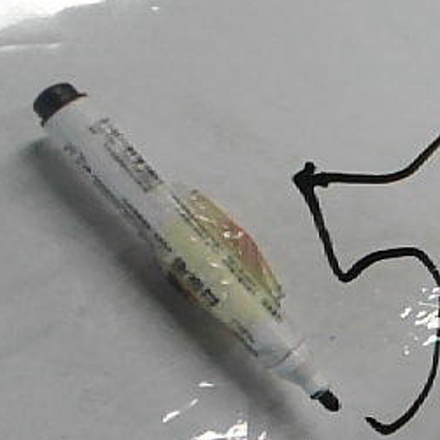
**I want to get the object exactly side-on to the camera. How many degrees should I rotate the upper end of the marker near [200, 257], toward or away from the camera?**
Turn it 1° away from the camera.

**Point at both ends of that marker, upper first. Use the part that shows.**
[47, 88] and [337, 408]

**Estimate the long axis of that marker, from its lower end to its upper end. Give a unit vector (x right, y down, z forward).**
[-0.64, -0.77, 0.00]

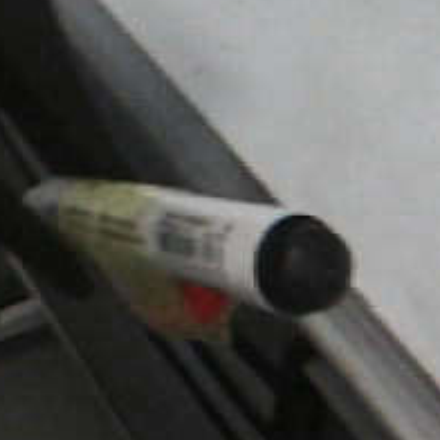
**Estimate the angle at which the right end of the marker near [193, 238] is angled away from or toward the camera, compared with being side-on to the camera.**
63° toward.

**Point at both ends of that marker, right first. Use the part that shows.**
[350, 281] and [27, 193]

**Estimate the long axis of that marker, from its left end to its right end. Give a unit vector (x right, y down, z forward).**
[0.49, 0.11, -0.86]

